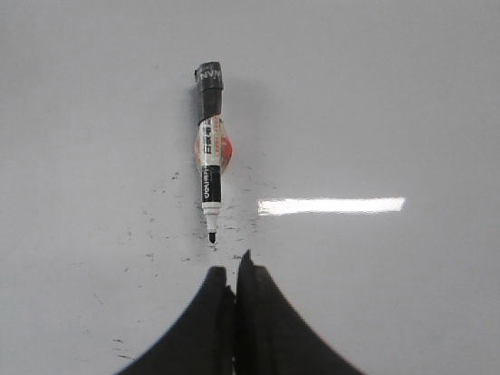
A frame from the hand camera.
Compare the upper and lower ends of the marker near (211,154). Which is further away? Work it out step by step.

Ends: upper (211,61); lower (211,243)
Axis, lower to upper (right, down, forward): x=-0.01, y=-0.99, z=0.10
Result: The upper end.

